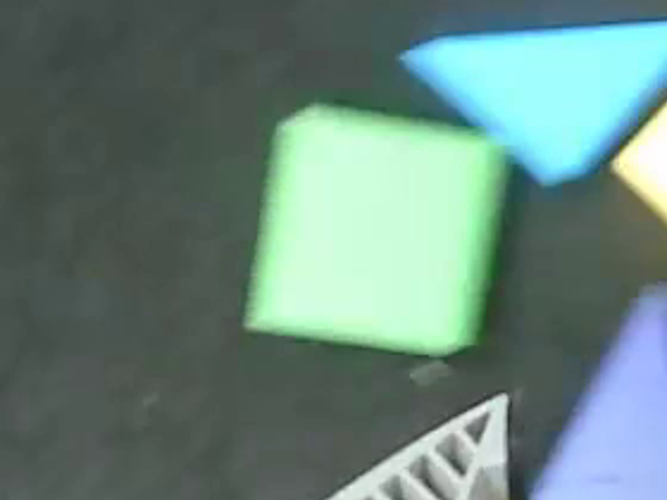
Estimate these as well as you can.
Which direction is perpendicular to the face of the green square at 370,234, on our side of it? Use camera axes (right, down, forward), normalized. x=-0.29, y=-0.01, z=-0.96
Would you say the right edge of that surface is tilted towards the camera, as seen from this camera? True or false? True.
